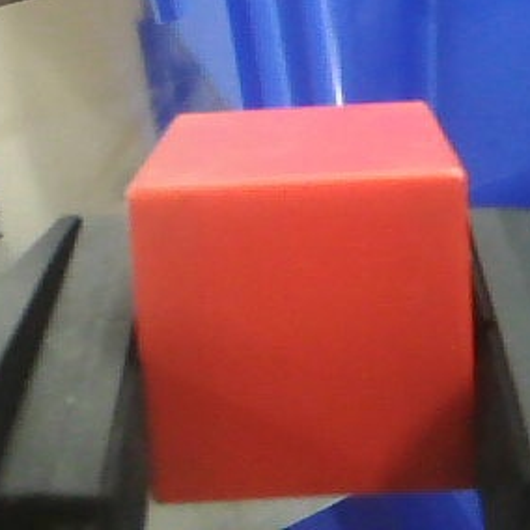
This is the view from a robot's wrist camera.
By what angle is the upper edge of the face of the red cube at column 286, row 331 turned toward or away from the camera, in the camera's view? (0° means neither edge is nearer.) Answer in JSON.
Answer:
{"direction": "toward", "degrees": 37}
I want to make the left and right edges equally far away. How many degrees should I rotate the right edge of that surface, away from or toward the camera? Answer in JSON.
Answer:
{"turn": "toward", "degrees": 3}
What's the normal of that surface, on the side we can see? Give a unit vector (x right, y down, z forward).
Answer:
x=0.01, y=0.54, z=-0.84
